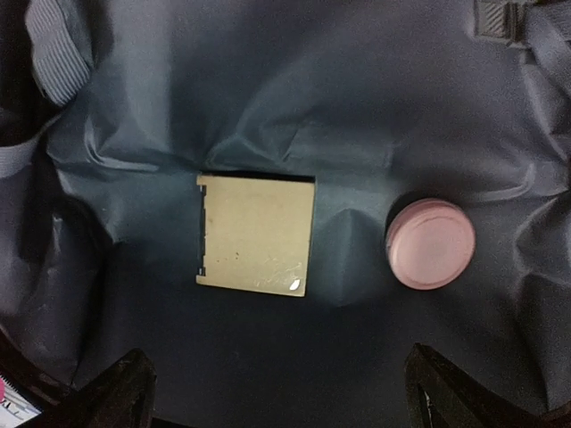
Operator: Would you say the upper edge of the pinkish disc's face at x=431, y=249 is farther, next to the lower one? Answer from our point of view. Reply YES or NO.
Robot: NO
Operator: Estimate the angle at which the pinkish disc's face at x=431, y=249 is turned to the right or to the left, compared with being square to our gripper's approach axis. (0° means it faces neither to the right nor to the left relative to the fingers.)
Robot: 7° left
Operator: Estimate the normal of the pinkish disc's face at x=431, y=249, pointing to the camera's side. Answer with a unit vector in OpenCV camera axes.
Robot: [-0.10, 0.29, -0.95]
